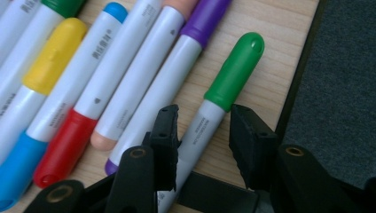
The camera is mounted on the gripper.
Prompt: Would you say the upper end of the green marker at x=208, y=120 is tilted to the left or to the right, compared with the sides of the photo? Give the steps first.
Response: Ends: upper x=256, y=33; lower x=160, y=208
Result: right

